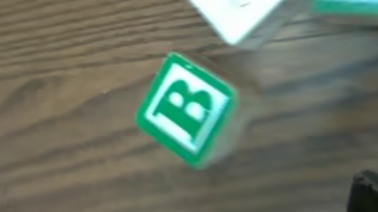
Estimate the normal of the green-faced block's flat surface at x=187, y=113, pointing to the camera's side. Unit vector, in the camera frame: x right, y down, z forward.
(-0.39, 0.04, -0.92)
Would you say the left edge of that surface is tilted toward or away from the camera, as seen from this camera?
away
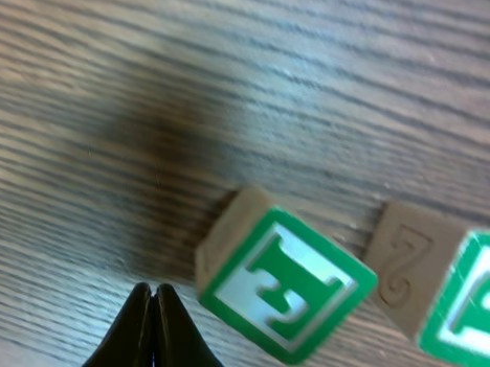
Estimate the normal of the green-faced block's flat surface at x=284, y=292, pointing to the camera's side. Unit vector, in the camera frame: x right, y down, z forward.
(0.10, 0.13, -0.99)
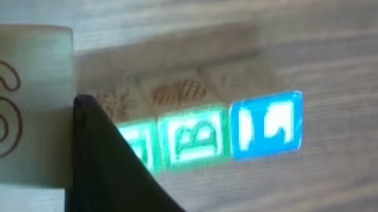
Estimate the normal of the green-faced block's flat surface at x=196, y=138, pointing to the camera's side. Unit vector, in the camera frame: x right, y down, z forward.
(0.36, 0.57, -0.74)
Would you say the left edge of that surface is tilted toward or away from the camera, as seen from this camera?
toward
